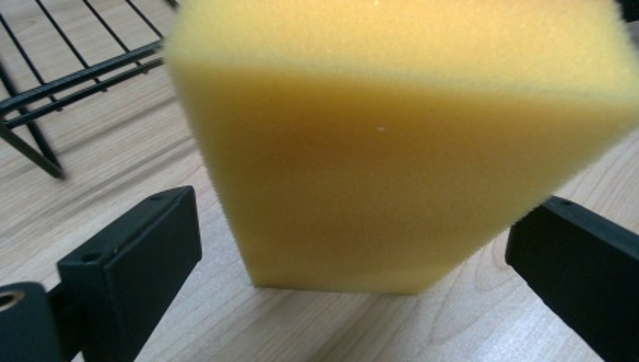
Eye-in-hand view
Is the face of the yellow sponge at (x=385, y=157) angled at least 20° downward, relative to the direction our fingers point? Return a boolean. True
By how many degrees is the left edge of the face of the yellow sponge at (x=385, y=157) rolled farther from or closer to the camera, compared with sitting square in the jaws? 3° farther.
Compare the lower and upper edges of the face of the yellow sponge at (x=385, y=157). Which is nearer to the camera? Upper.
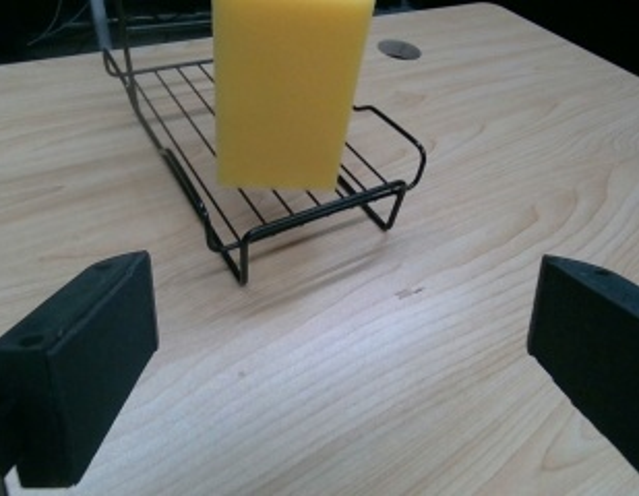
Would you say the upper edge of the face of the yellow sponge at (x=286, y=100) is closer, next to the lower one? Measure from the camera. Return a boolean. True
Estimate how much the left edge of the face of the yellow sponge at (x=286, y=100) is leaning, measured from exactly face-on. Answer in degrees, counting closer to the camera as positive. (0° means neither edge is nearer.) 5
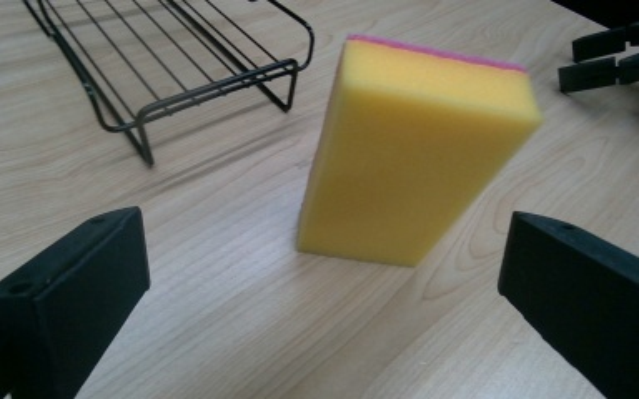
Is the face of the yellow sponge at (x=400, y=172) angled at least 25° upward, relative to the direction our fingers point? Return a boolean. False
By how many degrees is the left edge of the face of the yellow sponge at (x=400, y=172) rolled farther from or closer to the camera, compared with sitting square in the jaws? 6° farther.
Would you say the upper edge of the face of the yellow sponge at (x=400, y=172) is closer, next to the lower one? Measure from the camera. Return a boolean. True
